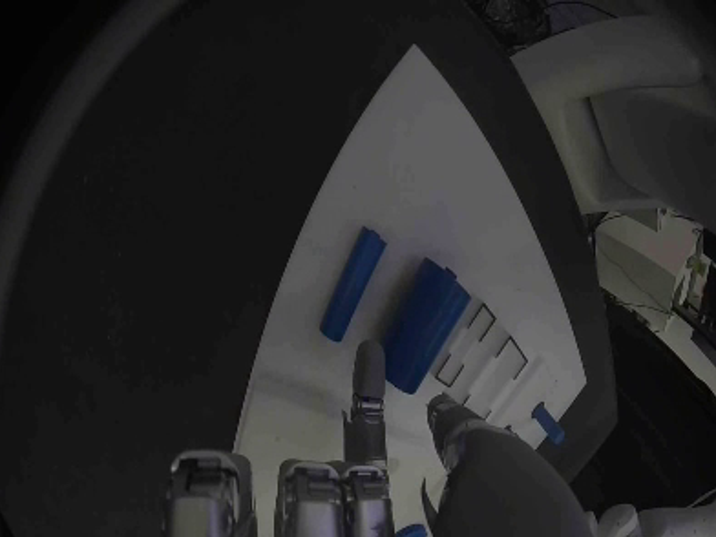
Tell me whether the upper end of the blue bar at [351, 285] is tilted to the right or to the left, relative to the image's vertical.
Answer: to the right
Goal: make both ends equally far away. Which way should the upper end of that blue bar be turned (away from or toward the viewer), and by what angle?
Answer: turn it away from the viewer by 7 degrees
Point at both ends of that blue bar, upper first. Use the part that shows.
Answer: [376, 233] and [329, 338]
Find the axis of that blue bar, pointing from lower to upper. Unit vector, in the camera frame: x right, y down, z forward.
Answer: [0.49, -0.87, -0.06]
